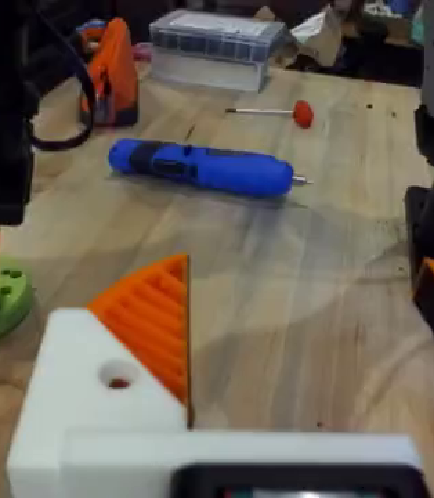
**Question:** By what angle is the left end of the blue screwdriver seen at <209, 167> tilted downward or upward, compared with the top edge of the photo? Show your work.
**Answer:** Ends: left <109, 152>; right <310, 183>
Result: up by 9°

